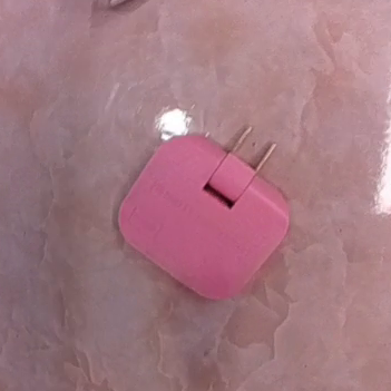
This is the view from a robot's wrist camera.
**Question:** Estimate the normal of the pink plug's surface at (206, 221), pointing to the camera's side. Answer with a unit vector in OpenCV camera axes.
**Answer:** (-0.13, 0.13, -0.98)

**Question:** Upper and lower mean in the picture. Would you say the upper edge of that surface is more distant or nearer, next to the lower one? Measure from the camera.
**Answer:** nearer

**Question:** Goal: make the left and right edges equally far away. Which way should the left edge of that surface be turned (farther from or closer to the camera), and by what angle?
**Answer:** turn it closer to the camera by 6°

